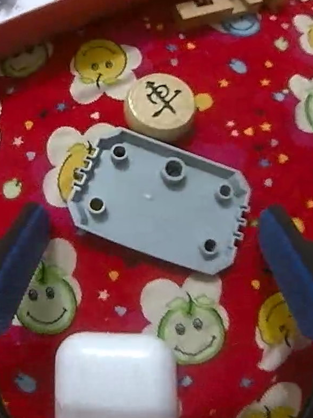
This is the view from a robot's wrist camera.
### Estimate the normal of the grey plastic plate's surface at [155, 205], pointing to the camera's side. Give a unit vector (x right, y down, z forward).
x=0.16, y=-0.23, z=-0.96

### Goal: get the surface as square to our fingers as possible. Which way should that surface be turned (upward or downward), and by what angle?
Turn it down by 44°

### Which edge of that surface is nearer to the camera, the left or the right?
Left

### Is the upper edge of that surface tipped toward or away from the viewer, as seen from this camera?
Away

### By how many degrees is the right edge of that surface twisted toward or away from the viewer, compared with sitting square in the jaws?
Away by 8°

